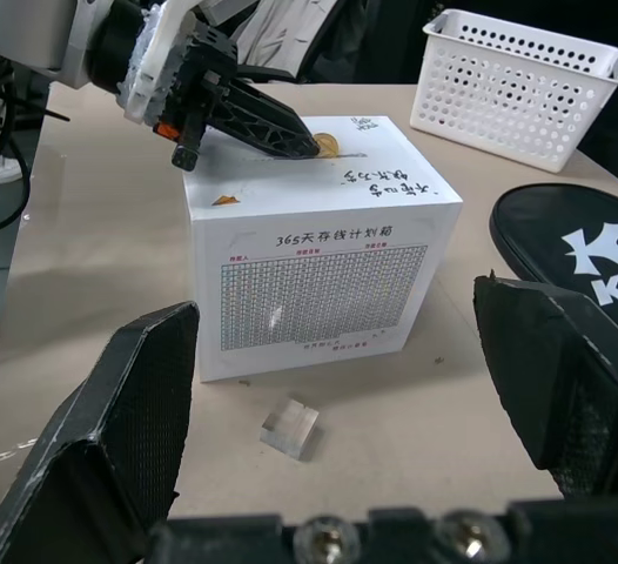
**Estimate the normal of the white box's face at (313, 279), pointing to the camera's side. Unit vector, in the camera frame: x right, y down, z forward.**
[0.29, 0.61, -0.74]

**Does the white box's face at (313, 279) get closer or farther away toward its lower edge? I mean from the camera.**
Farther away.

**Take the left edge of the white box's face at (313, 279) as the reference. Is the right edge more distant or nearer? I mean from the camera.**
More distant.

